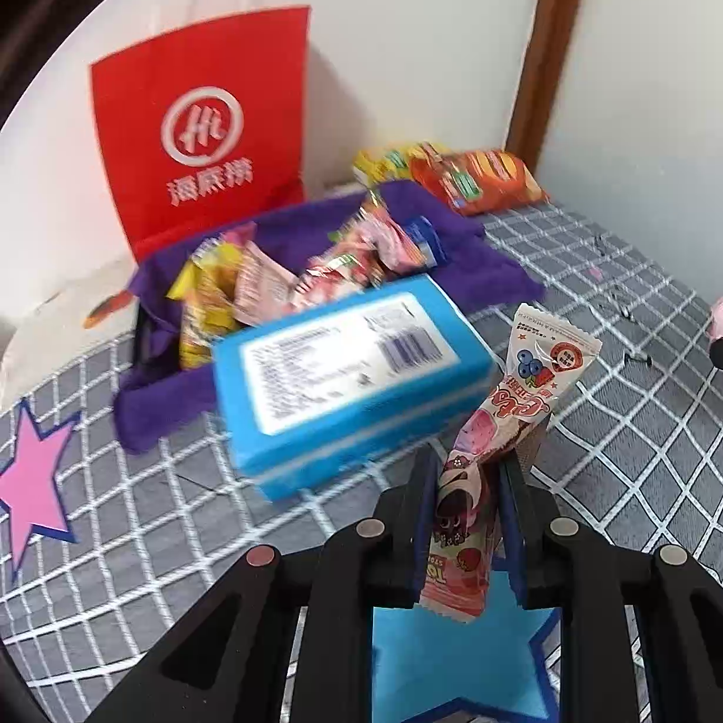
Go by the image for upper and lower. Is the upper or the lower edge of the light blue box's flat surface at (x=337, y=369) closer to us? lower
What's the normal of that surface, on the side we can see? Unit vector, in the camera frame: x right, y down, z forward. (-0.04, -0.61, -0.79)
